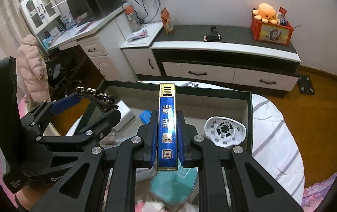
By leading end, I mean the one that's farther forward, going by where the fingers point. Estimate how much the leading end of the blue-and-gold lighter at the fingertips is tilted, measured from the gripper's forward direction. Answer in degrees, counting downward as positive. -39
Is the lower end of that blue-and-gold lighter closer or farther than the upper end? closer
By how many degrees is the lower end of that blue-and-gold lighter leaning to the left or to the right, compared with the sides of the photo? 0°
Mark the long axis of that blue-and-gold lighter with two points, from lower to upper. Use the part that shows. (167, 171) and (167, 83)
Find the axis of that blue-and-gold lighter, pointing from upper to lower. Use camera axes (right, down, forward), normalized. [0.00, 0.90, -0.43]
